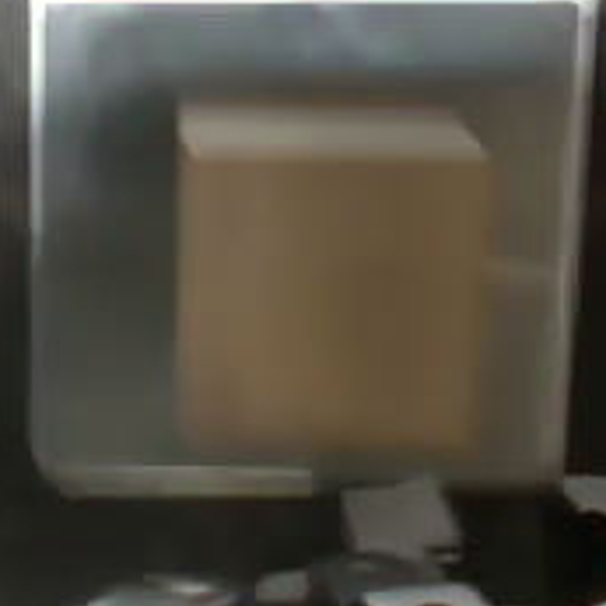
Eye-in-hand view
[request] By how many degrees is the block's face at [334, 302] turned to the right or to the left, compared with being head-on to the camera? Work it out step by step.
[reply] Normal (right, down, forward): x=0.07, y=0.29, z=-0.95
Result: Right by 5 deg
